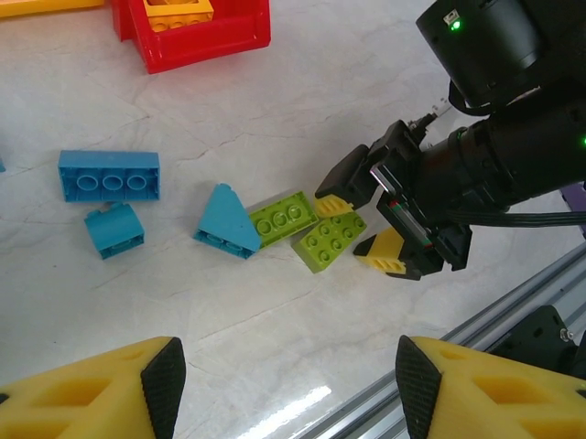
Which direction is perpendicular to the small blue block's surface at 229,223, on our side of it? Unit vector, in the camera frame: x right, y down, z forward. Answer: (0.36, -0.28, -0.89)
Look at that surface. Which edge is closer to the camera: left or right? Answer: left
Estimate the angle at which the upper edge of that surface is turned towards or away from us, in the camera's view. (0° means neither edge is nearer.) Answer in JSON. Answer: {"direction": "away", "degrees": 16}
